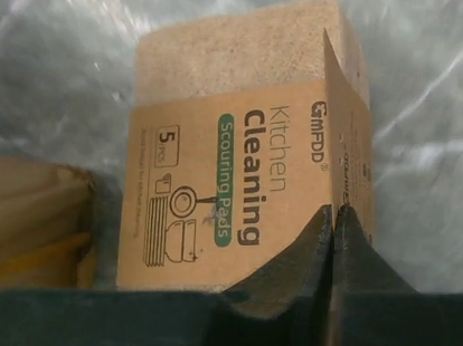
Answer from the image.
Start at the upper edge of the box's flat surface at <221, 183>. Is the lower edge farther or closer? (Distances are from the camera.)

closer

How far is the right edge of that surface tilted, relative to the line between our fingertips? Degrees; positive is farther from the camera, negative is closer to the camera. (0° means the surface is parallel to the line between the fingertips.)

-16

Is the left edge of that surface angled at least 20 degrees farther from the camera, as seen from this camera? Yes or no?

yes

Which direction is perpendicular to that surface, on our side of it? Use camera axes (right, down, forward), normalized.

[-0.53, -0.14, -0.84]

